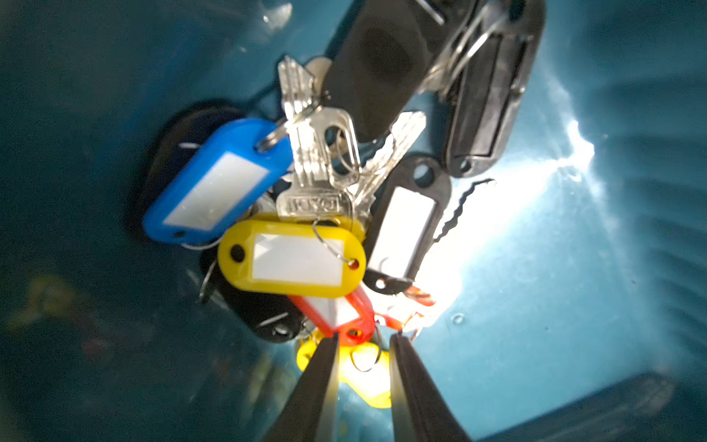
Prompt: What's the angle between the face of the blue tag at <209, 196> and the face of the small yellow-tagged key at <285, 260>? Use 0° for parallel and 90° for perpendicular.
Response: 50 degrees.

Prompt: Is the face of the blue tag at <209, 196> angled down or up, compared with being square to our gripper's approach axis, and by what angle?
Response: Down by 28 degrees.

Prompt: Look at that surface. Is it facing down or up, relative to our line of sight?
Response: Down.

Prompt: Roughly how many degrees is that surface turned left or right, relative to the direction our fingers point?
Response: Right by 24 degrees.

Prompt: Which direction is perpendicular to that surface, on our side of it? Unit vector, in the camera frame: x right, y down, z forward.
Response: (0.36, 0.77, -0.52)

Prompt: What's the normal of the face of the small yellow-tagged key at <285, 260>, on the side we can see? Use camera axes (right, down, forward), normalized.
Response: (-0.02, 0.17, -0.98)

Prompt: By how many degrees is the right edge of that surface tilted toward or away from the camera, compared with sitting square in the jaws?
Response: 0 degrees.

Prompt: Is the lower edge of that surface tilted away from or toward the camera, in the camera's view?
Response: Away from the camera.

